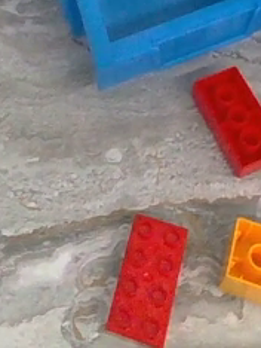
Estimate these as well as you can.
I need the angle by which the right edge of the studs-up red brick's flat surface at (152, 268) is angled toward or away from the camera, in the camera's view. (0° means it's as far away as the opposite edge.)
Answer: away by 6 deg
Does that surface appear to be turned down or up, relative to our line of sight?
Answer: up
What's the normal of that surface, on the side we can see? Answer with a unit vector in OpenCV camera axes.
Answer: x=0.06, y=-0.30, z=-0.95
